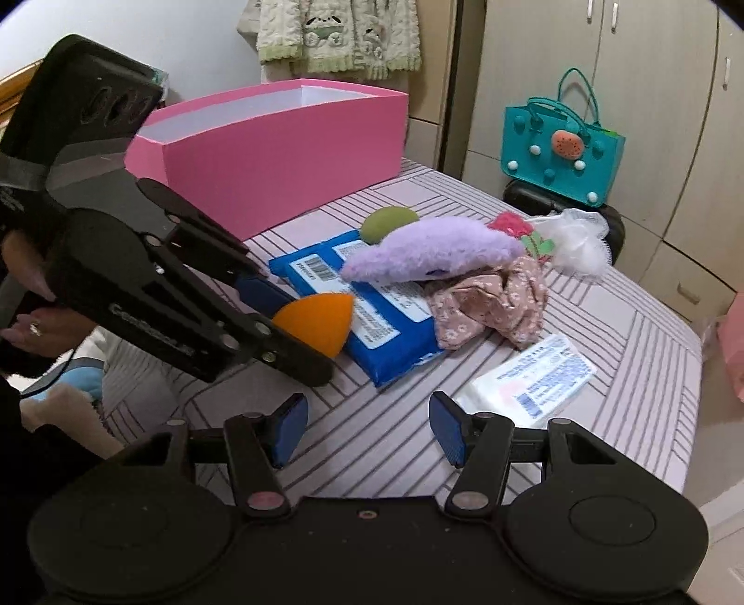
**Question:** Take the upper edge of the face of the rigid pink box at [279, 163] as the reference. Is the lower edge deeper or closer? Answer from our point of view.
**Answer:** deeper

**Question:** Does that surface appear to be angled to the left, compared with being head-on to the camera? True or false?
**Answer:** false

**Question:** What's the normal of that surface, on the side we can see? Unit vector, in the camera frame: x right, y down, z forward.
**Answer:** x=0.74, y=0.50, z=-0.45

